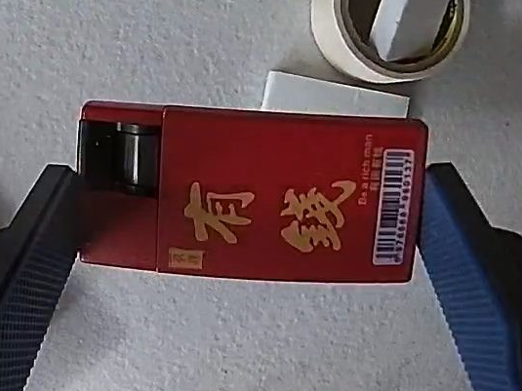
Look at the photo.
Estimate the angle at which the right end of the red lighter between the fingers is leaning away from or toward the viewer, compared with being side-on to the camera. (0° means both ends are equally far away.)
toward by 3°

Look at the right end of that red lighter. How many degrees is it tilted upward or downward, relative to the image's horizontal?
down by 4°

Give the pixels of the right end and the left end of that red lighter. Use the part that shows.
x=424, y=205 and x=73, y=182

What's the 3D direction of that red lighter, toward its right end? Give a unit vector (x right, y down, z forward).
[1.00, 0.06, -0.03]

